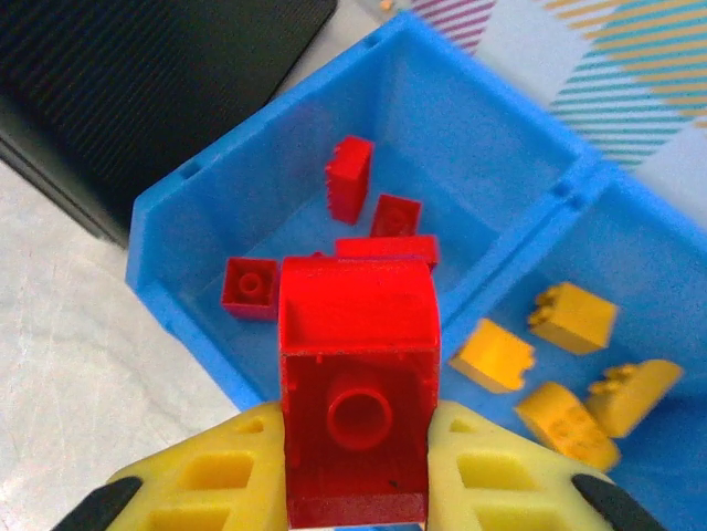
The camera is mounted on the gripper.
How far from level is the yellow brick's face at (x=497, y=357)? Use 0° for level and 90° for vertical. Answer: 2°.
